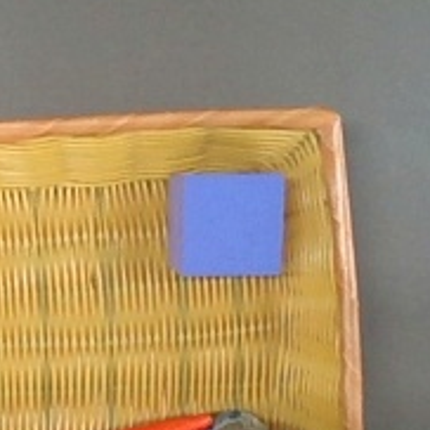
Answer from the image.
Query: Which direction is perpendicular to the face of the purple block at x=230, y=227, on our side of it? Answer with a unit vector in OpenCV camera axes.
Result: (0.16, 0.01, -0.99)
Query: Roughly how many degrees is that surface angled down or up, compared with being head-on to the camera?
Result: Down by 2 degrees.
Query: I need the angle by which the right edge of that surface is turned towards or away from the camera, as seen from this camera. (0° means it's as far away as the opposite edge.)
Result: Away by 10 degrees.
